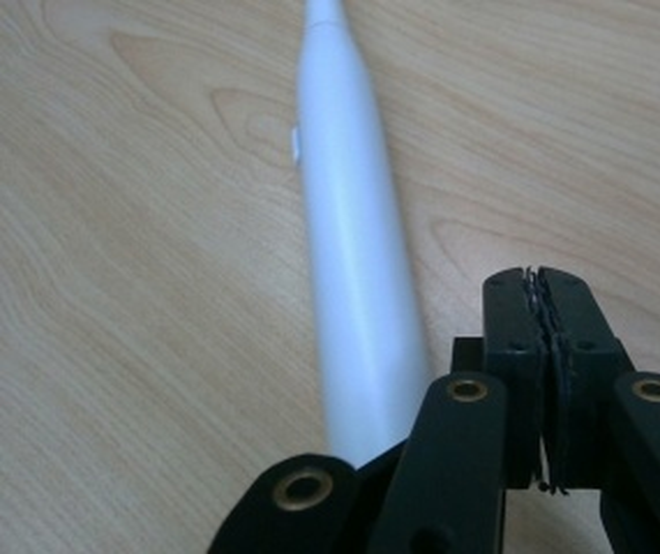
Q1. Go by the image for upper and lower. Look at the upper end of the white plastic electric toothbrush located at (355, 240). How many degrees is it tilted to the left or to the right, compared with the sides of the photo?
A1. 8 degrees left

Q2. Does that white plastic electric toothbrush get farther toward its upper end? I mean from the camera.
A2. Yes

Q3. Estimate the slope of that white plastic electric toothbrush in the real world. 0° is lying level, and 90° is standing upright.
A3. 2 degrees

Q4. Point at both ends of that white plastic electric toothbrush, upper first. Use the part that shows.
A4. (321, 1) and (387, 459)

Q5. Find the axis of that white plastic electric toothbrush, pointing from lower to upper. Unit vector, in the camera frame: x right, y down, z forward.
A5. (-0.10, -0.90, 0.43)

